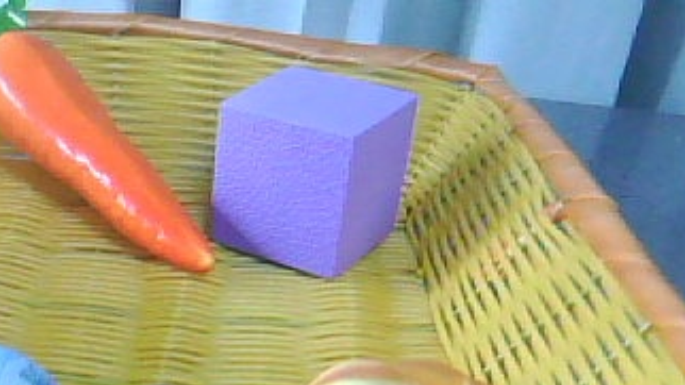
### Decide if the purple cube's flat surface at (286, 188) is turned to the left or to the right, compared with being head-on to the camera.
left

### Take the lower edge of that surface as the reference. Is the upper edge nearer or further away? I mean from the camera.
nearer

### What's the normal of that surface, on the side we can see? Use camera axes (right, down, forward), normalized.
x=-0.41, y=0.29, z=-0.86

